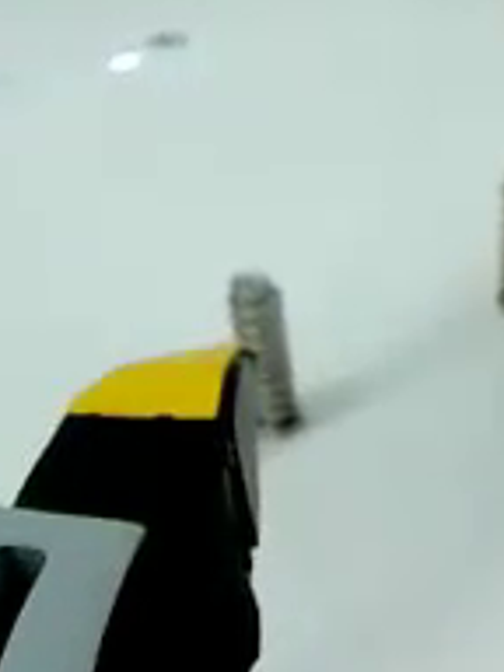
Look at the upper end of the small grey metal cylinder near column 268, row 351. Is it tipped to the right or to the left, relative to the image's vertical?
To the left
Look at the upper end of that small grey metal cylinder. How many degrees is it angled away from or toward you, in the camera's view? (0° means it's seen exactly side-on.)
Toward me by 43°
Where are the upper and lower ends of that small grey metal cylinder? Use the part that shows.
column 249, row 273 and column 289, row 429
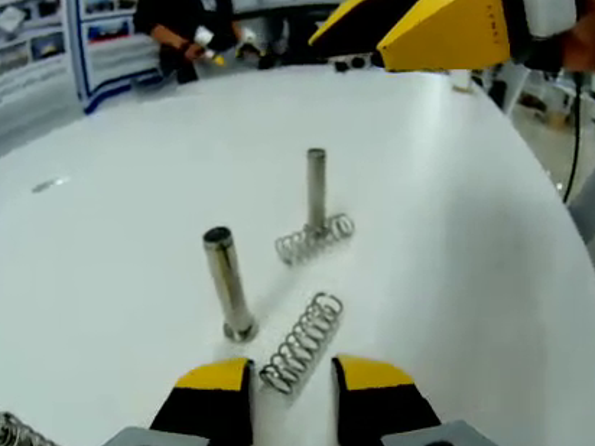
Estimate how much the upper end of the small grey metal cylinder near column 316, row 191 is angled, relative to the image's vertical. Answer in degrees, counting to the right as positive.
0
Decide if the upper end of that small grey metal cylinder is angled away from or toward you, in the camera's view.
Toward me
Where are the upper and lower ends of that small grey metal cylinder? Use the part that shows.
column 316, row 149 and column 316, row 233
